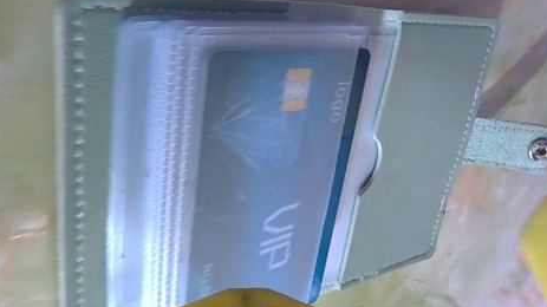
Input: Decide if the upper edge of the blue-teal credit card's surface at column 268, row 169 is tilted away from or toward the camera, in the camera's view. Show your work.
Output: Normal (right, down, forward): x=0.64, y=0.36, z=-0.68
Result: toward the camera
